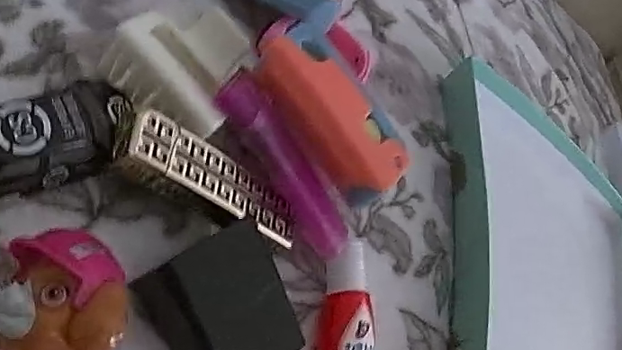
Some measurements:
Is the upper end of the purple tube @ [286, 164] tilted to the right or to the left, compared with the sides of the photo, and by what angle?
33° left
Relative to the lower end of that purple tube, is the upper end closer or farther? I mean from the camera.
Closer
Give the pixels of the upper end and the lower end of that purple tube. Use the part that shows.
[227, 79] and [338, 253]
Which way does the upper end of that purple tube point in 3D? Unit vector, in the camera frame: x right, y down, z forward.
(-0.50, -0.75, -0.43)
